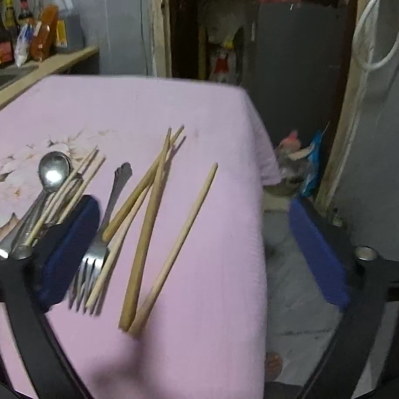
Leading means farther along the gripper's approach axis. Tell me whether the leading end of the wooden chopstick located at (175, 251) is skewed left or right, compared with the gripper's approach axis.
right

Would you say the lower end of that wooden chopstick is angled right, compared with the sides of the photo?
no

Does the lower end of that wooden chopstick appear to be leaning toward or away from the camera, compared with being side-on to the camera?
toward

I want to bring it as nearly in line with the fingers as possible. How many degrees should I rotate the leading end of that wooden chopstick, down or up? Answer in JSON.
{"turn": "down", "degrees": 15}

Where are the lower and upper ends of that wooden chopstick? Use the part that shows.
(131, 335) and (216, 163)

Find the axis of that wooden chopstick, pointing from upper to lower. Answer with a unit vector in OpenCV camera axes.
(-0.31, 0.68, -0.67)

